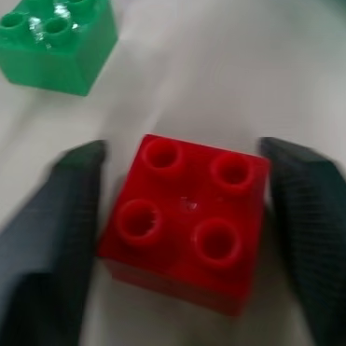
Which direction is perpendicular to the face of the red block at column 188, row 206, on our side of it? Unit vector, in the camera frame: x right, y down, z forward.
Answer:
[-0.08, -0.48, -0.87]
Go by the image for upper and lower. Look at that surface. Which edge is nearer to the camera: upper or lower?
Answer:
The lower edge.
